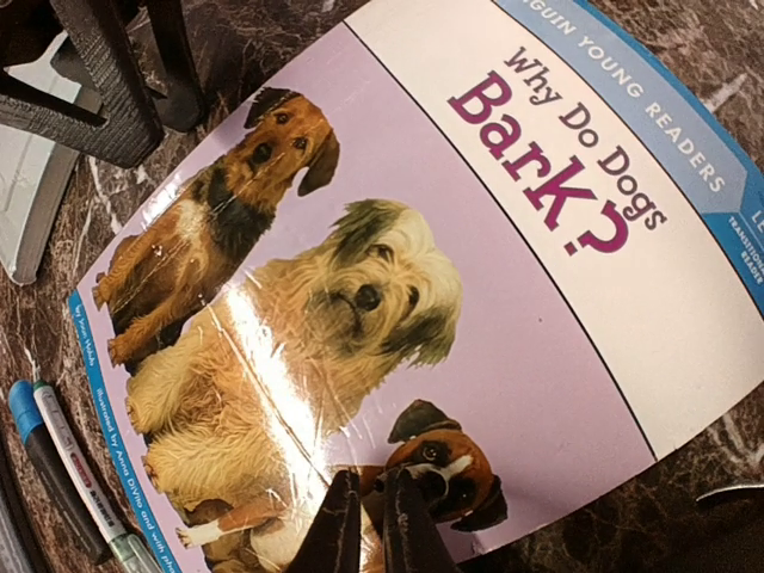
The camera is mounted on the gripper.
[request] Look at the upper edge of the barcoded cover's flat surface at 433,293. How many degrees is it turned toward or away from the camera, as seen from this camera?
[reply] Away by 6°
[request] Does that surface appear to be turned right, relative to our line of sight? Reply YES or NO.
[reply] NO
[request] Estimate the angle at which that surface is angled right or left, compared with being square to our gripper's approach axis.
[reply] Left by 23°
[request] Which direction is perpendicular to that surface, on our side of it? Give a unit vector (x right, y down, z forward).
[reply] (-0.33, -0.12, -0.94)
